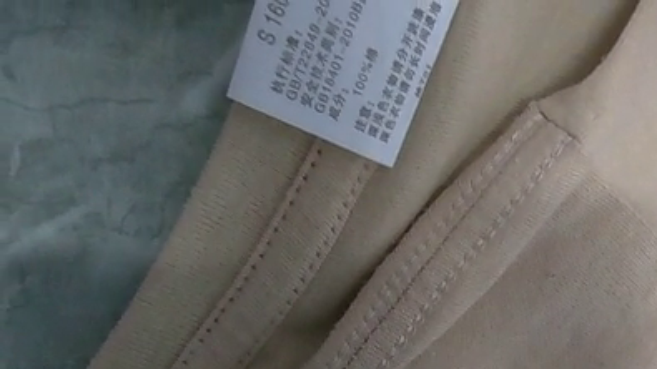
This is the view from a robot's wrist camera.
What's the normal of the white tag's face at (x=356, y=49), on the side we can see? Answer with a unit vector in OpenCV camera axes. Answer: [0.22, 0.23, -0.95]
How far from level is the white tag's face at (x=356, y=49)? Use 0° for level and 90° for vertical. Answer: 3 degrees
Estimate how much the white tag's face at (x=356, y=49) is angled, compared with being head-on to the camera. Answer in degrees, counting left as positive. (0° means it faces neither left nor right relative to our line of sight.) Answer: -15
